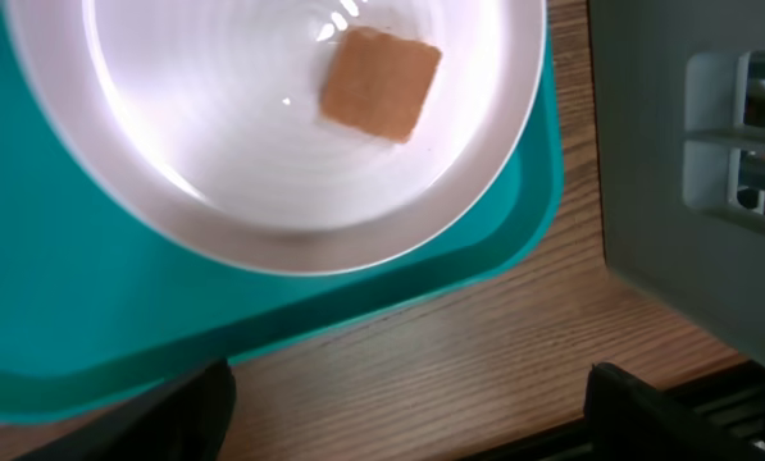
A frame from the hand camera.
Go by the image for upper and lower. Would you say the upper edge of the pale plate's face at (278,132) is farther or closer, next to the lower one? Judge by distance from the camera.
closer
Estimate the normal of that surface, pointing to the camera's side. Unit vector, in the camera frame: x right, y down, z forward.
[0.12, 0.36, -0.93]
